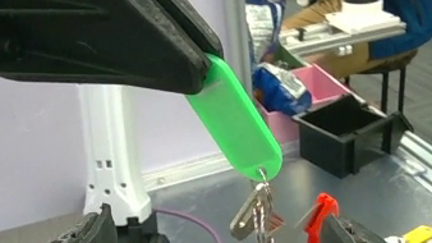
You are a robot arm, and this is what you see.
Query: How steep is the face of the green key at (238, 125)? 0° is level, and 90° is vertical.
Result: 90°
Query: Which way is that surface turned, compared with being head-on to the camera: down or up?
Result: Down
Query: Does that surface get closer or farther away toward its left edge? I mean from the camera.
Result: Farther away
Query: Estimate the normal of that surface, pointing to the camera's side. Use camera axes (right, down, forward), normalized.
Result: [-0.50, 0.44, -0.74]
